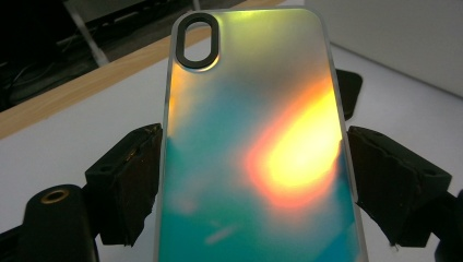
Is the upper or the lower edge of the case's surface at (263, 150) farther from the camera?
upper
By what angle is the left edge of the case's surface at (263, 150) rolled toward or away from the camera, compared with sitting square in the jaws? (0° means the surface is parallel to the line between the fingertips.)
toward by 1°
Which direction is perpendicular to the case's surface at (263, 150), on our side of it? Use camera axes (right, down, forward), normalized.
[0.01, -0.25, -0.97]
